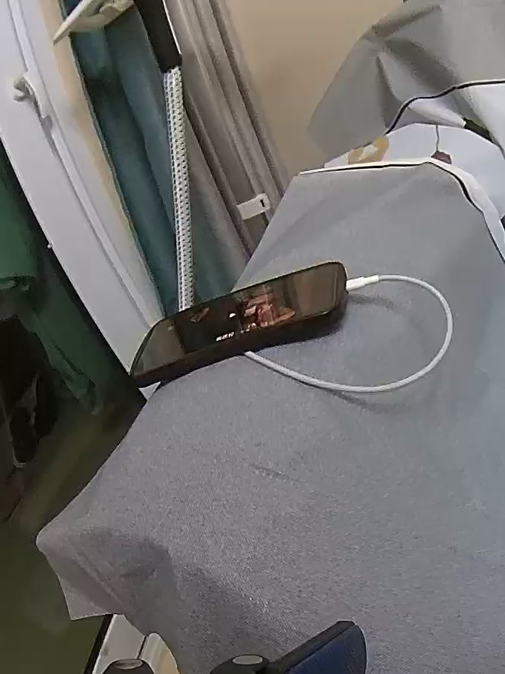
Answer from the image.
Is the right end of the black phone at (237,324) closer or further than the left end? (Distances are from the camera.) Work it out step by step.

Ends: right (350,291); left (128,364)
Axis, left to right (right, down, forward): (0.92, -0.25, -0.31)
Result: closer

